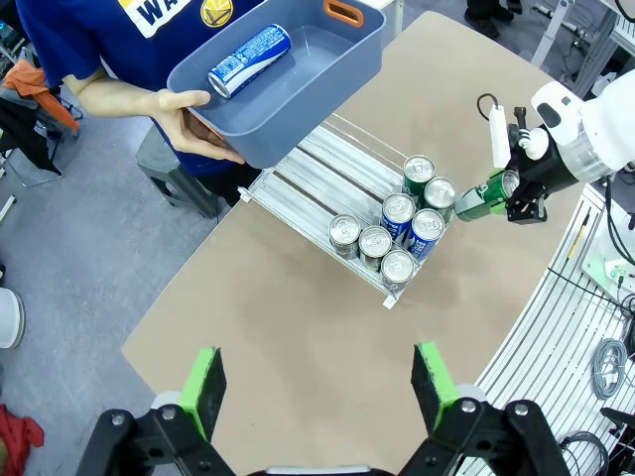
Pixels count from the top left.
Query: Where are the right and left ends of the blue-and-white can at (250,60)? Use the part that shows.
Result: (287,33) and (215,89)
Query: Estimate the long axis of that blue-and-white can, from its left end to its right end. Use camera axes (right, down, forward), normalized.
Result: [0.71, -0.70, 0.10]
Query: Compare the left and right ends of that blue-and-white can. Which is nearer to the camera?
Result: The left end.
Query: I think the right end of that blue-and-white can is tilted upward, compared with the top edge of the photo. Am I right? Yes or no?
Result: Yes.
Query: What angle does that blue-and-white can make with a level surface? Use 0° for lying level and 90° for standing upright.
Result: 0°.
